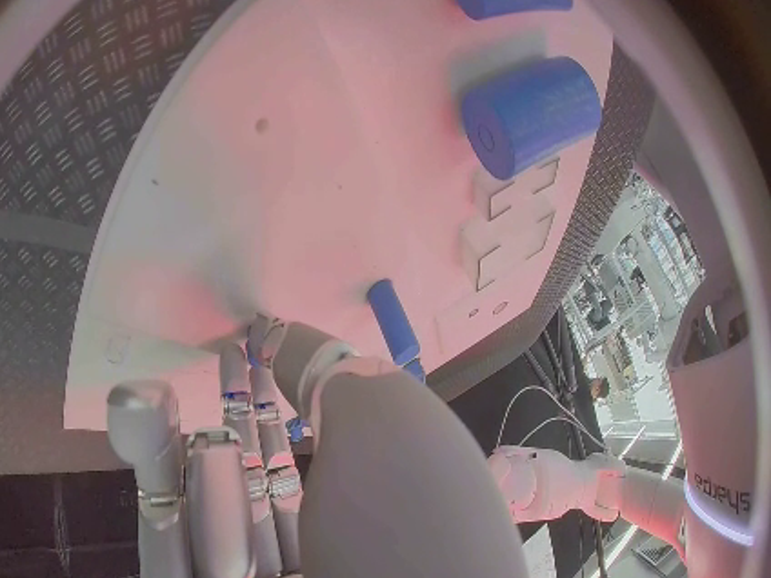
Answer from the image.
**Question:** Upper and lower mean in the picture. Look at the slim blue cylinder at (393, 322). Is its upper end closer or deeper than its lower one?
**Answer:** deeper

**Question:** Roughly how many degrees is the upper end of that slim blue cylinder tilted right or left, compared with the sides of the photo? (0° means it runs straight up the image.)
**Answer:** left by 24 degrees

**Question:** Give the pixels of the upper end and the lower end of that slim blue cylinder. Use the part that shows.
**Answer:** (376, 284) and (410, 361)

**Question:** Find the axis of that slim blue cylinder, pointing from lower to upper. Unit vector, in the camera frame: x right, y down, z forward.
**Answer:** (-0.43, -0.73, 0.54)

